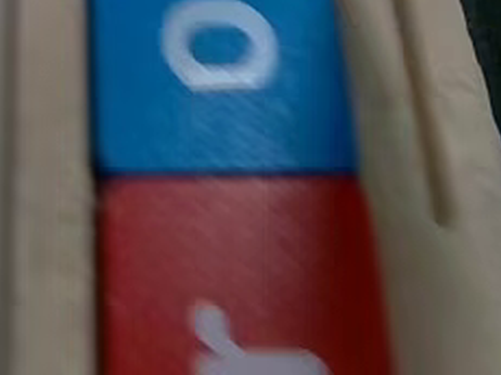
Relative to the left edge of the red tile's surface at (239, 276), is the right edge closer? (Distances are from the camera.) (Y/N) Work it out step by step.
Normal (right, down, forward): x=0.20, y=-0.17, z=-0.97
Result: N
